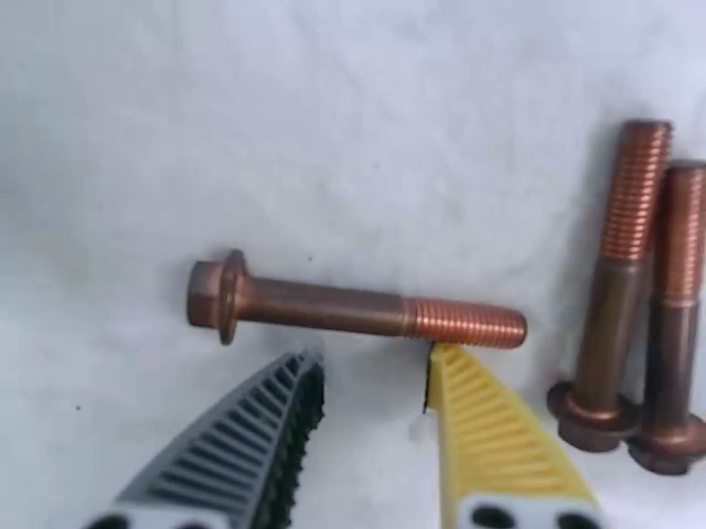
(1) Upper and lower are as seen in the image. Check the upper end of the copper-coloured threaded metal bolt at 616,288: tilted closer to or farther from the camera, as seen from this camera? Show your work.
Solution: Ends: upper 647,121; lower 586,450
Axis, lower to upper (right, down, forward): x=-0.01, y=-0.94, z=-0.33
Result: closer
